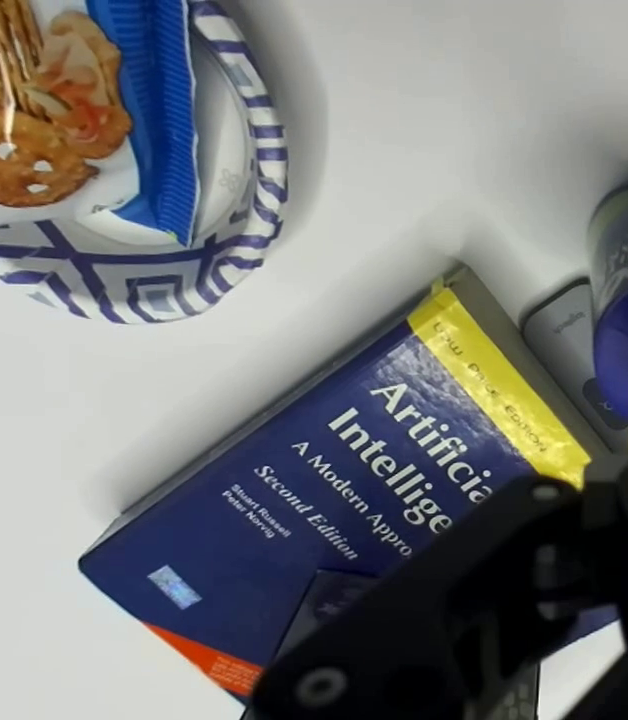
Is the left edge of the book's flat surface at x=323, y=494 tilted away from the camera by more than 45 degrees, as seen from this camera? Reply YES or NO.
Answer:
NO
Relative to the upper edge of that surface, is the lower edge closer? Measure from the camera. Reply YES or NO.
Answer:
NO
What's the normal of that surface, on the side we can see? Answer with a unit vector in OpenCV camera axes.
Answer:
(-0.33, 0.40, -0.85)
